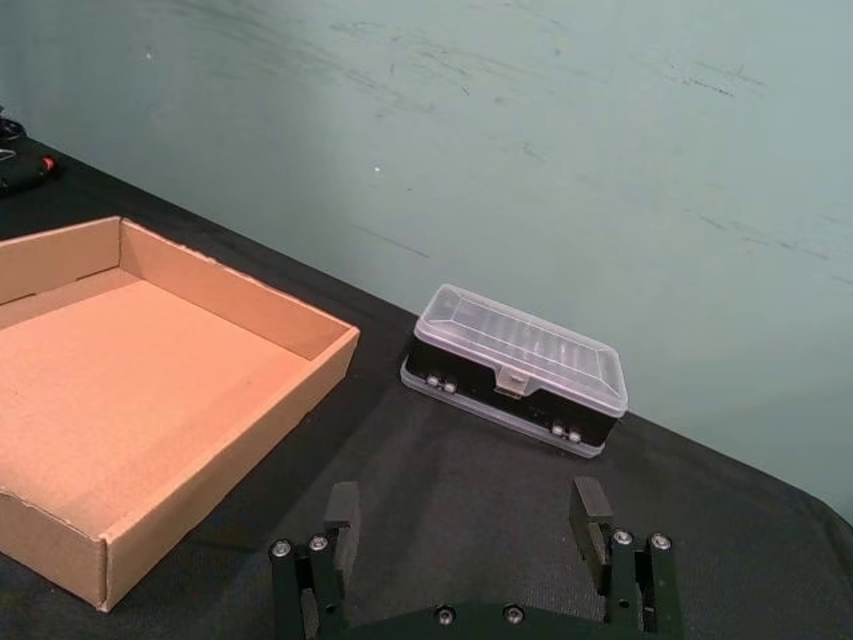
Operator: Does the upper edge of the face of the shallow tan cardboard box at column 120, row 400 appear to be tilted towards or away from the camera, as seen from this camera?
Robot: Away from the camera.
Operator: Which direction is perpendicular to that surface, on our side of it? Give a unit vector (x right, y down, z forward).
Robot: (0.31, -0.84, -0.45)
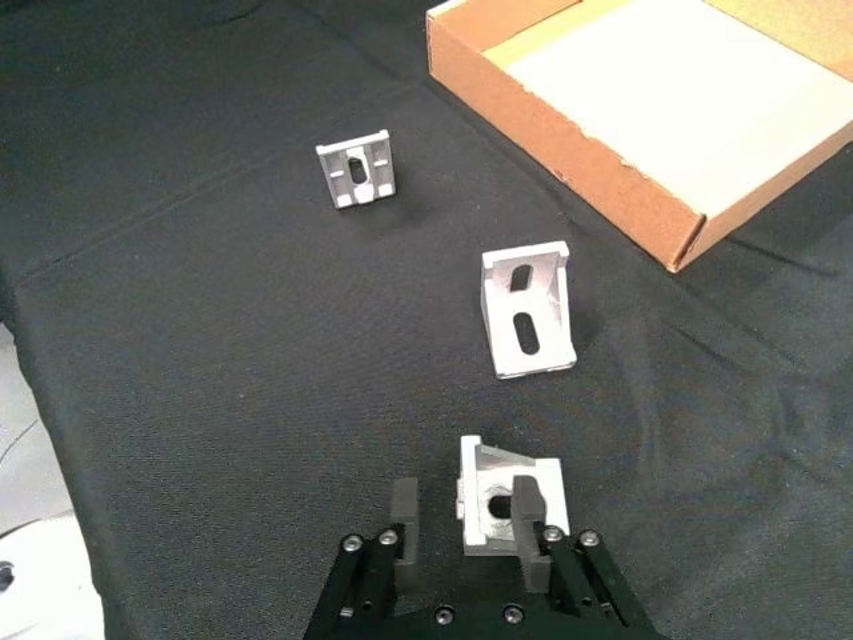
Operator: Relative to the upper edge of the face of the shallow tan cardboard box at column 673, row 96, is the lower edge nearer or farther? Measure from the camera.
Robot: Nearer.
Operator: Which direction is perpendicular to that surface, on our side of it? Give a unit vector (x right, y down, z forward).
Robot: (-0.02, -0.49, -0.87)
